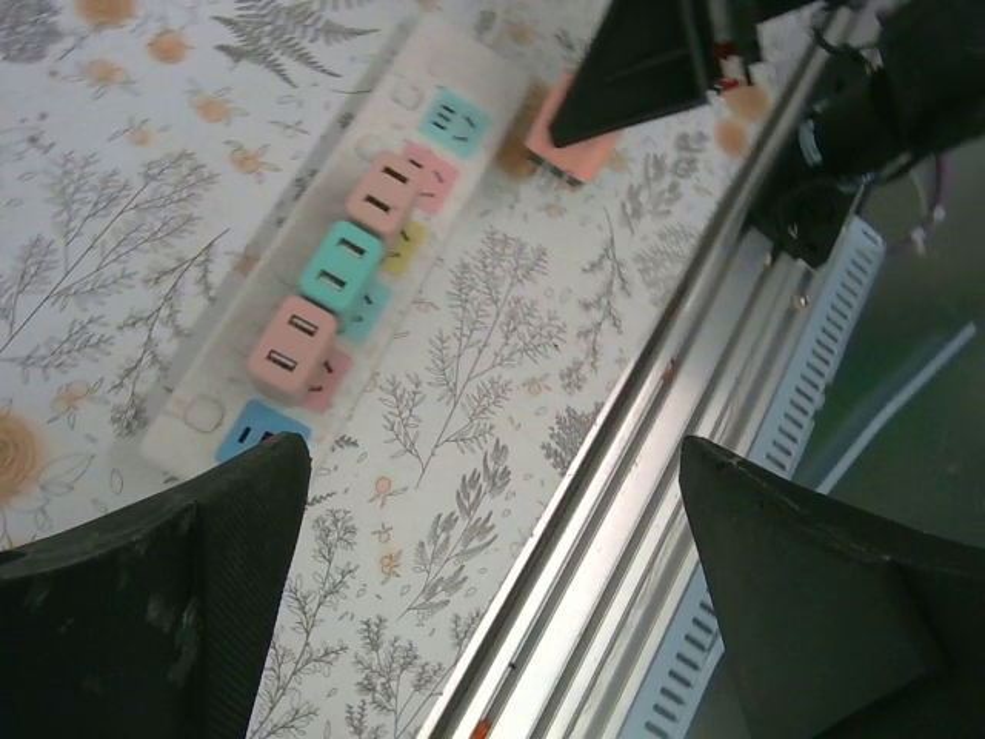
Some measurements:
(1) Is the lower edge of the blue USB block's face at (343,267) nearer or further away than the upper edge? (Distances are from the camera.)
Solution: Nearer
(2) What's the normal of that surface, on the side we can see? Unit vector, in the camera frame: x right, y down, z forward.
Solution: (0.28, -0.18, -0.94)
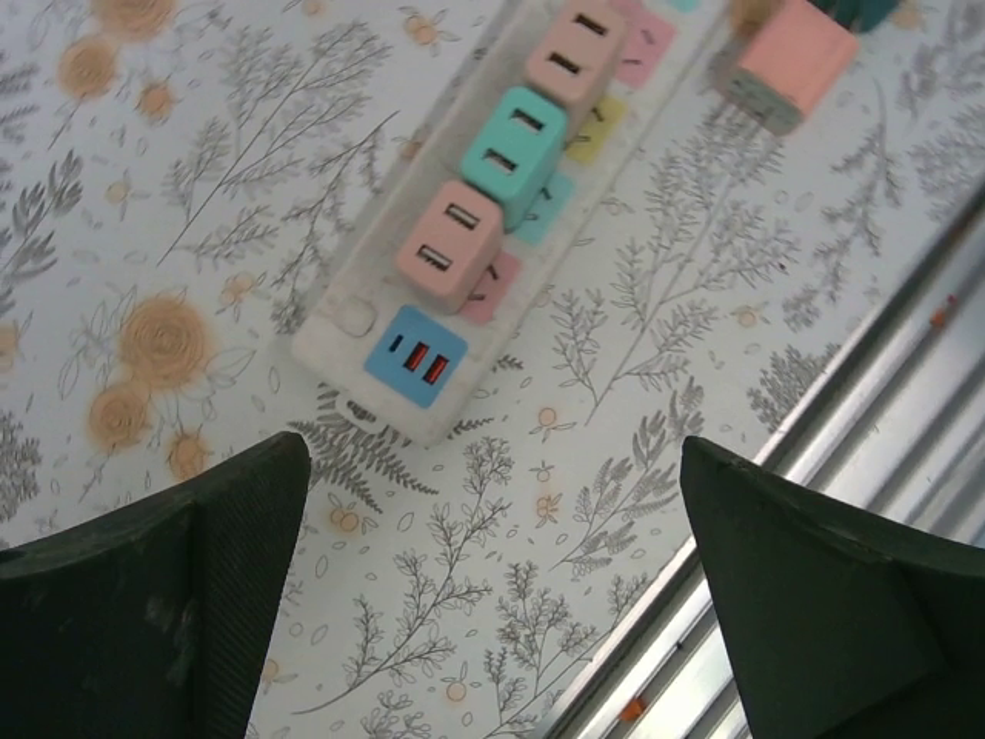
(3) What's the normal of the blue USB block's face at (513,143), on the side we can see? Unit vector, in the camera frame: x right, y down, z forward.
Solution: (-0.01, -0.05, -1.00)
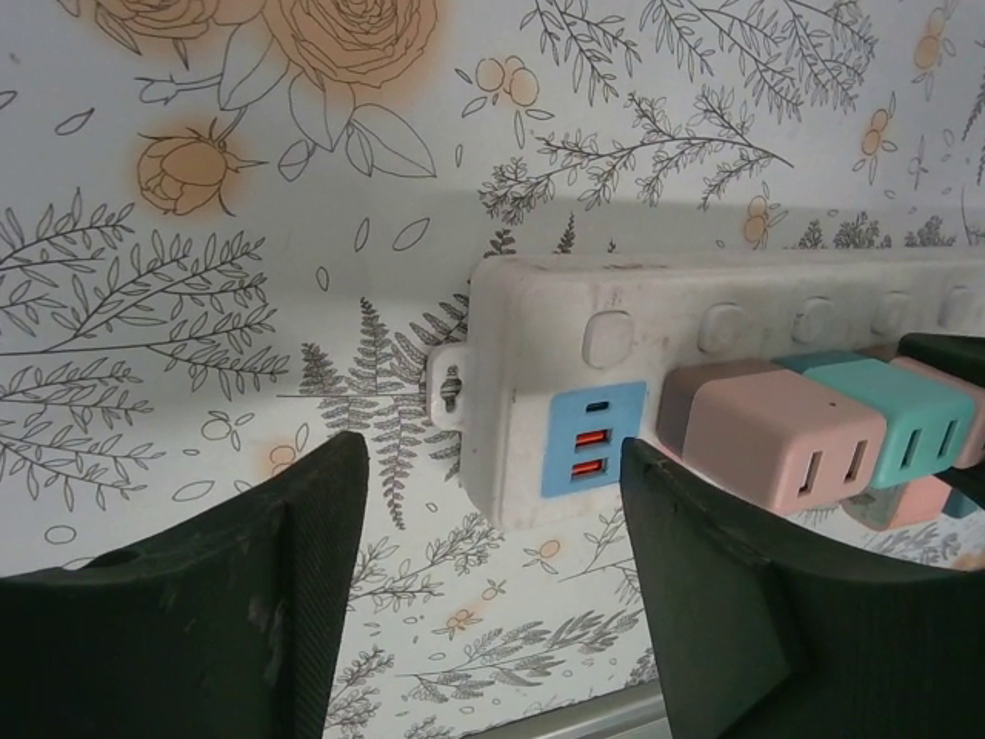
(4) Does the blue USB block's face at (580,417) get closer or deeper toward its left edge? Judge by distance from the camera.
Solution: Closer
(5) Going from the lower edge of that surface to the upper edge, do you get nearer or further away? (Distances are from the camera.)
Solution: Nearer
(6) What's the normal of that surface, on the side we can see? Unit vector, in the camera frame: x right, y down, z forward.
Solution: (0.44, 0.35, -0.83)
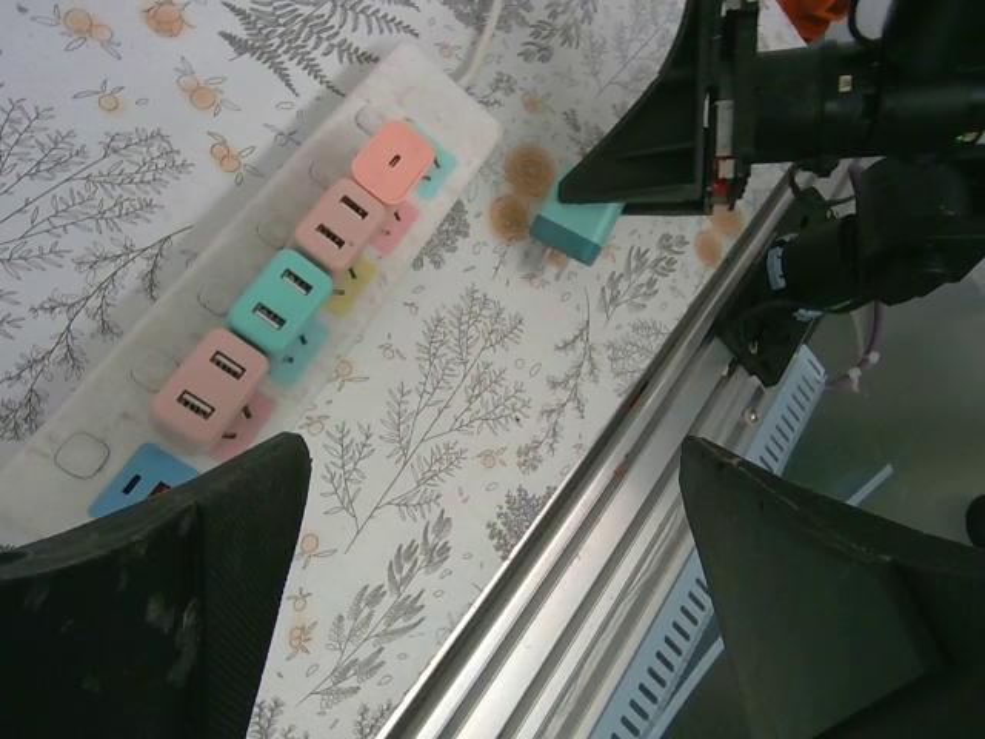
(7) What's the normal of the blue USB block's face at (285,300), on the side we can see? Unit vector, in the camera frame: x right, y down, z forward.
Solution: (0.45, -0.20, -0.87)
